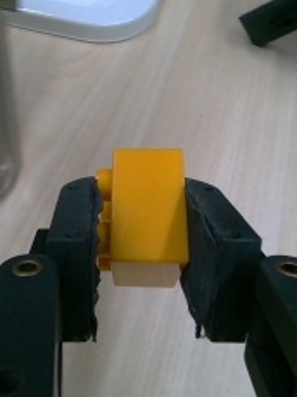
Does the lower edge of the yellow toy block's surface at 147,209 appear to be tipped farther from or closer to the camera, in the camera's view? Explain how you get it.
Normal (right, down, forward): (0.05, -0.34, -0.94)
Result: Closer to the camera
